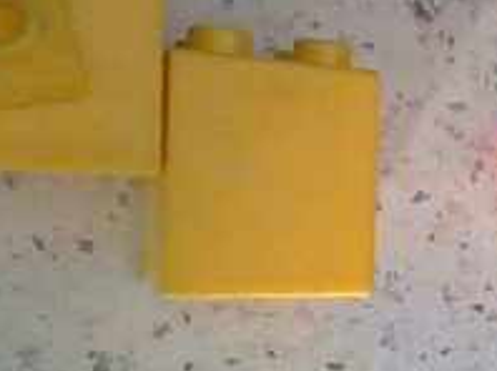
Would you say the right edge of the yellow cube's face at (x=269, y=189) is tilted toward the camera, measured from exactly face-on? no
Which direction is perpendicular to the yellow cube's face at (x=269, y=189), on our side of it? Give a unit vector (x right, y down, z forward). (0.16, 0.01, -0.99)
